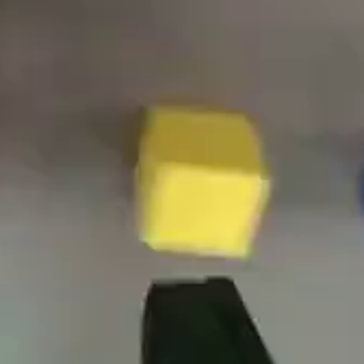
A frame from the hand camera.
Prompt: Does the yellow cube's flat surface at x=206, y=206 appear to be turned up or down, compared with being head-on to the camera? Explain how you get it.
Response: Normal (right, down, forward): (0.10, 0.64, -0.76)
Result: down

